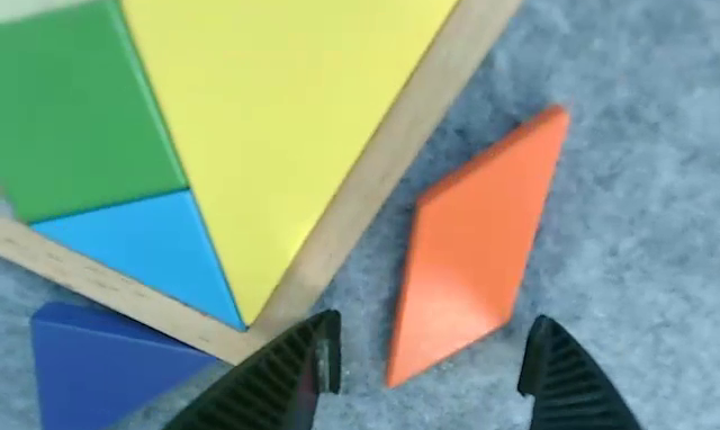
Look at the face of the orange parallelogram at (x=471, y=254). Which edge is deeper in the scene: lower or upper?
The lower edge
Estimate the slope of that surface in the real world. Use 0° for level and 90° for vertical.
4 deg
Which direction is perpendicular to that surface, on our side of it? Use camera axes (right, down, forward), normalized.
[0.02, 0.39, -0.92]
